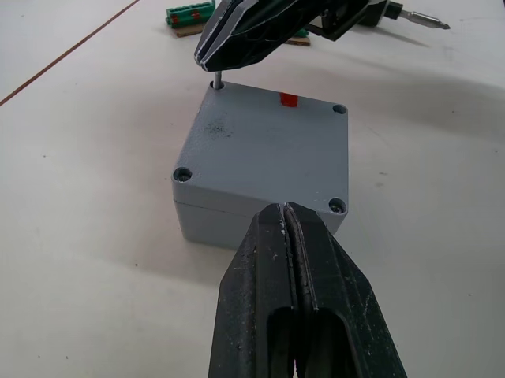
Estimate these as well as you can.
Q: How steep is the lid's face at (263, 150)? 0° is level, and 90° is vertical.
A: 2 degrees
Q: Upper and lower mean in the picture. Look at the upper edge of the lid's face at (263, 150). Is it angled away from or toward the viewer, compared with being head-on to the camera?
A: away
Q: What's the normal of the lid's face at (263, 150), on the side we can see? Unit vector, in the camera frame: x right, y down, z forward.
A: x=0.08, y=-0.54, z=-0.84
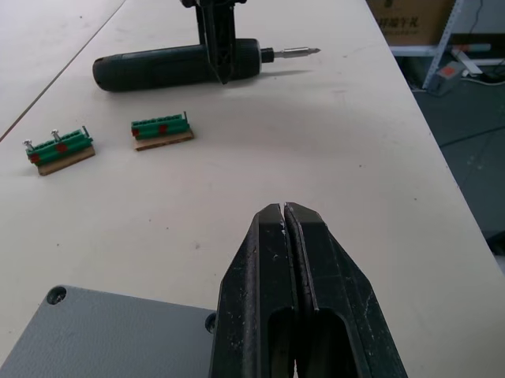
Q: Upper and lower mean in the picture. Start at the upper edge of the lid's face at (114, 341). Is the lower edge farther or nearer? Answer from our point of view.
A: nearer
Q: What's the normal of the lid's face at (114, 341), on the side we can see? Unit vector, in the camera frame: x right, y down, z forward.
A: x=-0.03, y=-0.66, z=-0.75
